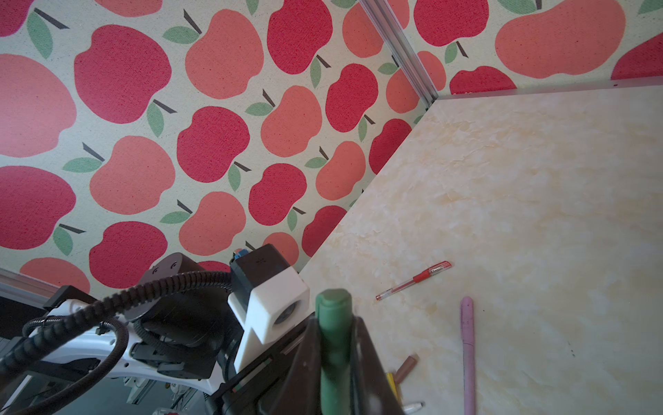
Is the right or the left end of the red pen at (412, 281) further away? left
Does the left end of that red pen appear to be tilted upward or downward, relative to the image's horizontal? down
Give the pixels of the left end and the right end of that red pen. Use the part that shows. (376, 299) and (450, 262)
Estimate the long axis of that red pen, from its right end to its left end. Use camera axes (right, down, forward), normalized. [-0.70, 0.53, 0.47]
